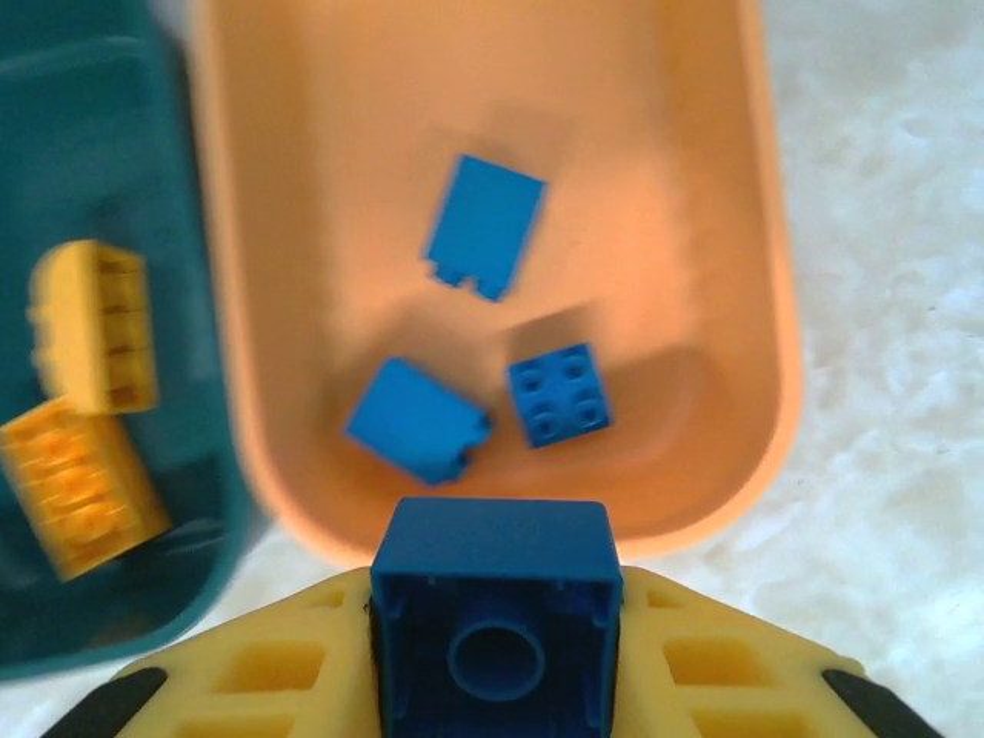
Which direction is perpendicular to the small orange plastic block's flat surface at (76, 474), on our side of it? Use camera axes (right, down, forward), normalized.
[-0.05, 0.01, -1.00]
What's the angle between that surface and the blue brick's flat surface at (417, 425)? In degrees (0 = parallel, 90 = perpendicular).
3 deg.
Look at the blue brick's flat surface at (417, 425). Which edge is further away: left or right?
Left.
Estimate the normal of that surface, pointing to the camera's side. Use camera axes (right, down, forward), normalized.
[-0.10, -0.03, -0.99]
